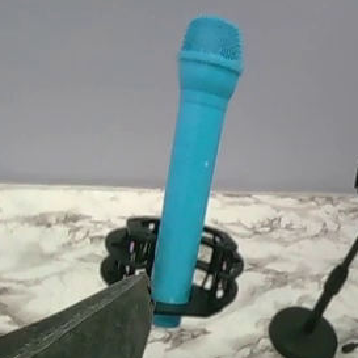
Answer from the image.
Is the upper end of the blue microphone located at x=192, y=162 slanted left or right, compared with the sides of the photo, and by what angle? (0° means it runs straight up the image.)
9 deg right.
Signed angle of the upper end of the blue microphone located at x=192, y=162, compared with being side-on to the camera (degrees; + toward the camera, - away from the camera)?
2
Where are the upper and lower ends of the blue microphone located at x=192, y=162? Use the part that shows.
x=217, y=17 and x=169, y=303
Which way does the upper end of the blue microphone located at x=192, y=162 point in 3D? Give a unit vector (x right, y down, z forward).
[0.17, -0.98, -0.07]
